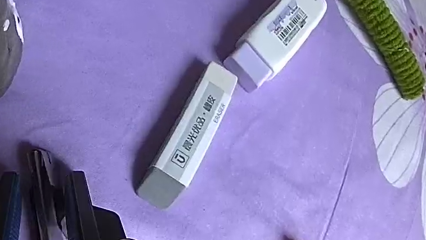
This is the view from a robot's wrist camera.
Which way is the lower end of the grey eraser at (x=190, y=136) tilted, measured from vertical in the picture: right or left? Left.
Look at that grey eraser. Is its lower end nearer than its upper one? Yes.
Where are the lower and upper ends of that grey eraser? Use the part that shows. (x=153, y=205) and (x=222, y=65)
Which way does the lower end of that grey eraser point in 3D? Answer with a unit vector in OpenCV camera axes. [-0.39, 0.82, -0.42]
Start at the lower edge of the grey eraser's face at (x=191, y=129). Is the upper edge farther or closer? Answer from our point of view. Farther.
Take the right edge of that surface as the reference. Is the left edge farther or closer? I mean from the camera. Closer.
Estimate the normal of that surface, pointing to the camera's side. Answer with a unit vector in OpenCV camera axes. [0.44, -0.28, -0.85]
